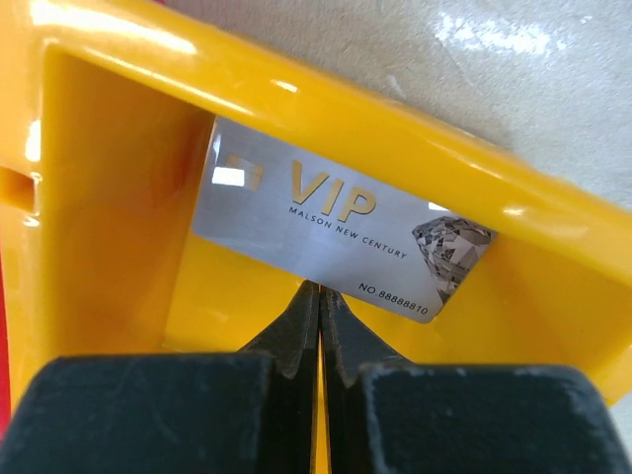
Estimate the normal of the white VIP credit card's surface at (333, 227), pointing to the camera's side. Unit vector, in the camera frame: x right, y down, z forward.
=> (-0.10, 0.45, -0.89)
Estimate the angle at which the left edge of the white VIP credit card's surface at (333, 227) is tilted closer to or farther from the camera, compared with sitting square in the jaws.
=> 5 degrees farther from the camera
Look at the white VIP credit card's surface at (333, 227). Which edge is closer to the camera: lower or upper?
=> the upper edge
